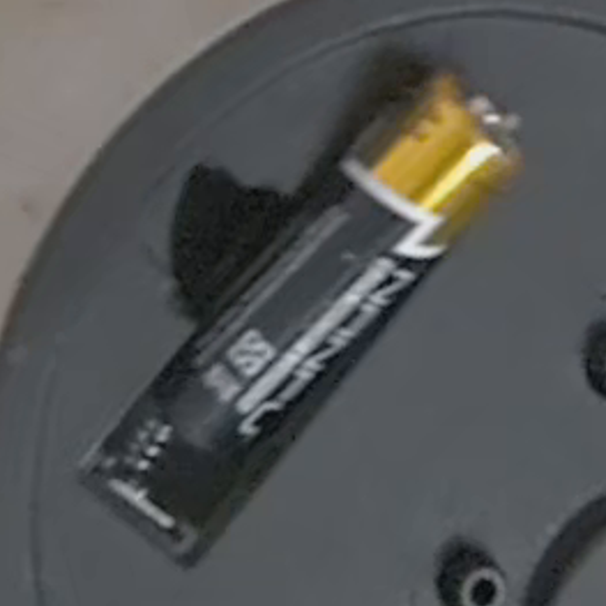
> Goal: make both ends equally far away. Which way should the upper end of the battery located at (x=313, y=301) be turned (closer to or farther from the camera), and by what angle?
Turn it 9° farther from the camera
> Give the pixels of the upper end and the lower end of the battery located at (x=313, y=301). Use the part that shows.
(x=493, y=101) and (x=126, y=509)
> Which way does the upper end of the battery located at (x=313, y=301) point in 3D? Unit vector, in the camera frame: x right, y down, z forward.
x=0.69, y=-0.71, z=-0.15
